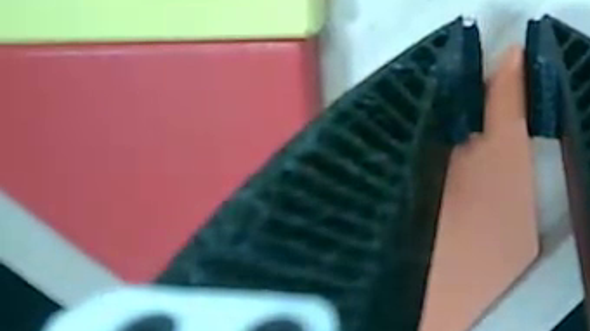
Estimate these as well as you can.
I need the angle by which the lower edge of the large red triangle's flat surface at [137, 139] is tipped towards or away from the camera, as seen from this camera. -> away from the camera by 27°
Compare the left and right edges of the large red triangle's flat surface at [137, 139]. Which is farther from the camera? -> the left edge
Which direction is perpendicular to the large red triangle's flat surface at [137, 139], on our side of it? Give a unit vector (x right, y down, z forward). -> [-0.22, 0.47, -0.86]
